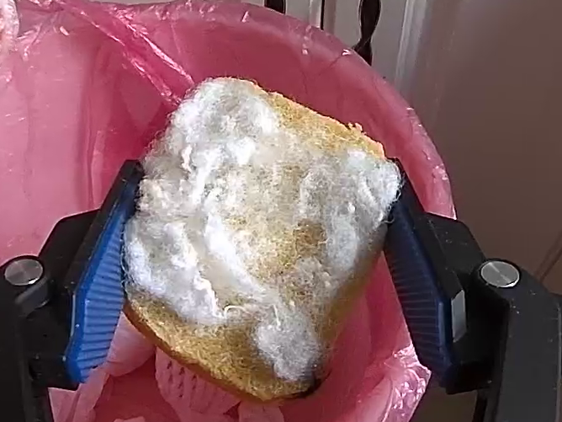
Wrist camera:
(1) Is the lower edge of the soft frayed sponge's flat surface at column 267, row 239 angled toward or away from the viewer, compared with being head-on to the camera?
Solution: Toward
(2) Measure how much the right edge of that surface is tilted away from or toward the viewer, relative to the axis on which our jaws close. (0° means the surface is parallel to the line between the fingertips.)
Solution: 2 degrees away
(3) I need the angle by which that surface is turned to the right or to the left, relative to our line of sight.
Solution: 3 degrees right
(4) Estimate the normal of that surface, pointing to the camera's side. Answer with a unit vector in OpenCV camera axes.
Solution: x=0.07, y=-0.33, z=-0.94
